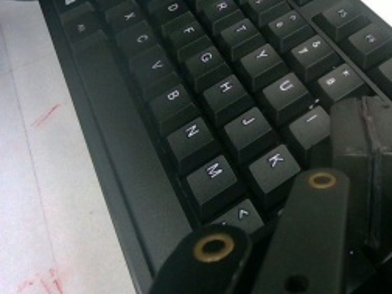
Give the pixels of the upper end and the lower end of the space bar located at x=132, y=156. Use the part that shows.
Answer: x=87, y=46 and x=176, y=261
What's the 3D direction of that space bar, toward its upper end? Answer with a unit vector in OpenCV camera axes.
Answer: x=-0.38, y=-0.74, z=0.56
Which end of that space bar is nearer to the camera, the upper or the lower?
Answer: the lower end
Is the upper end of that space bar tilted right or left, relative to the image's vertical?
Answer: left
